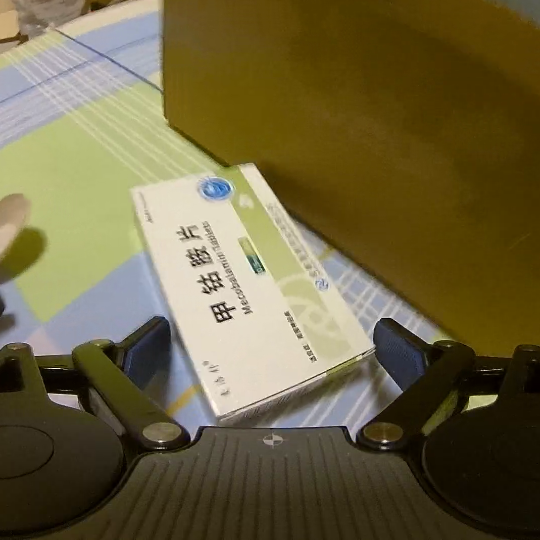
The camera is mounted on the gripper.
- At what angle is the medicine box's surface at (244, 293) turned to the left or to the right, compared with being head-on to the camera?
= To the right by 5°.
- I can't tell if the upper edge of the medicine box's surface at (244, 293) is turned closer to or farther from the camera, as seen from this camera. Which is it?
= Farther from the camera.
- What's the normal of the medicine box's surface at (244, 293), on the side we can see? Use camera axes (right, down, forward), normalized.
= [0.13, -0.52, -0.84]
